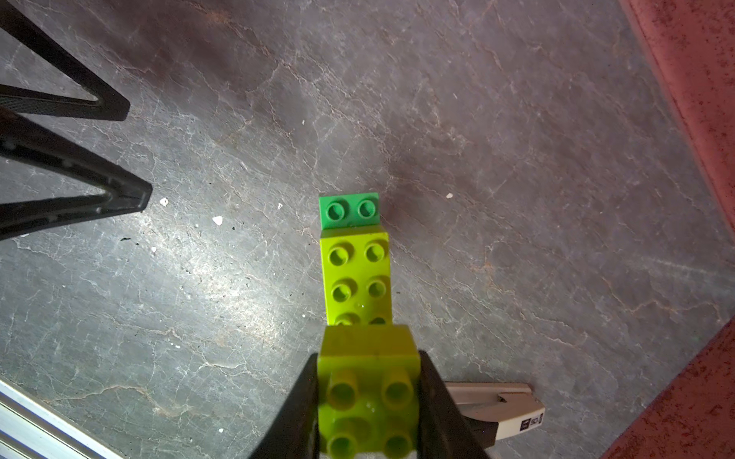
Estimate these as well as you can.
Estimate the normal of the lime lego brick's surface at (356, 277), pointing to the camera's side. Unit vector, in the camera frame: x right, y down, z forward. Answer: (0.11, 0.16, -0.98)
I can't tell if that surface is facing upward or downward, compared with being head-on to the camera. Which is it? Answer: Down
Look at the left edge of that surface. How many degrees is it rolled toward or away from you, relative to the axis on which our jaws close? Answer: 6 deg toward
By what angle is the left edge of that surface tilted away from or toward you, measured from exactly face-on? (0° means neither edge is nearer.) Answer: 4 deg toward
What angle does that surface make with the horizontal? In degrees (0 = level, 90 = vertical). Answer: 4 deg
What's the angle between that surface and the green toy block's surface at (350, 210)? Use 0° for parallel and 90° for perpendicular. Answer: 10 deg
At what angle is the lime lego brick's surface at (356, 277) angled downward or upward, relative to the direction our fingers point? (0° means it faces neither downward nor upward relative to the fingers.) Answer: 18 deg up
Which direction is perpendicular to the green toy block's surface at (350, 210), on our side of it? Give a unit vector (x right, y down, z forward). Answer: (0.09, 0.00, -1.00)
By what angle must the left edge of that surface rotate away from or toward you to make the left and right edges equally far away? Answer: Turn it 1 deg away from me
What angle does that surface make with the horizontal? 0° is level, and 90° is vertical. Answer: 11 deg
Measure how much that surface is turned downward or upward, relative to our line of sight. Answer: 4 deg up
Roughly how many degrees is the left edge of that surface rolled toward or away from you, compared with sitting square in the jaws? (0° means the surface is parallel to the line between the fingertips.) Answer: 4 deg toward
